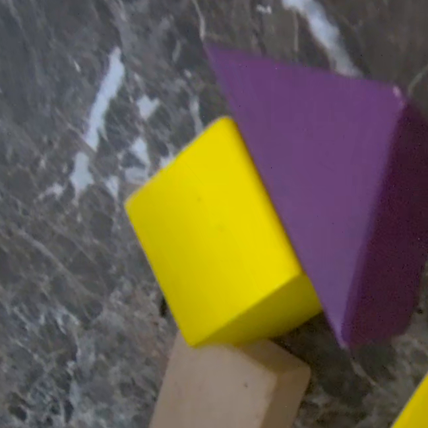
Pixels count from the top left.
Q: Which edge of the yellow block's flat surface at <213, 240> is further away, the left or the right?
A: The left edge
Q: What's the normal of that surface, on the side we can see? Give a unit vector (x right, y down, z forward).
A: x=-0.69, y=-0.10, z=-0.72
